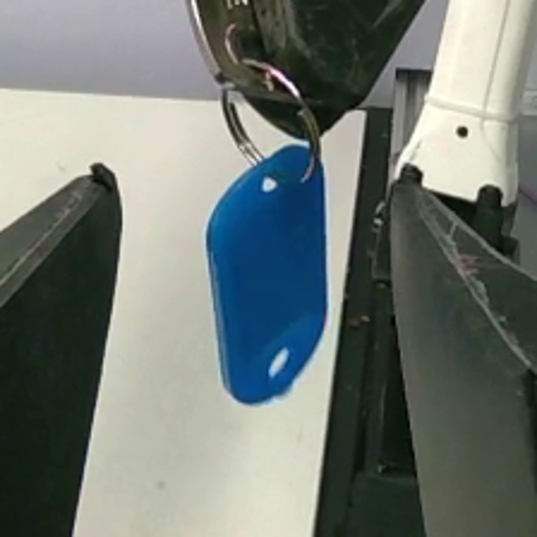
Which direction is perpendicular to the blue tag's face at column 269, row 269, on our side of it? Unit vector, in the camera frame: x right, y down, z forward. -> (0.41, 0.43, -0.81)
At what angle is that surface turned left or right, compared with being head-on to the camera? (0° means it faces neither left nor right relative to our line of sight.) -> right by 27°
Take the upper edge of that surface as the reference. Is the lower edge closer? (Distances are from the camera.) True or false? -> false
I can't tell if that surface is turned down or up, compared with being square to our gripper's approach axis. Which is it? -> up
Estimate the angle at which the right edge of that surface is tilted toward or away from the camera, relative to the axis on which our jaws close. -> away by 26°
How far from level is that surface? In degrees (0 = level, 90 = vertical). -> 73°
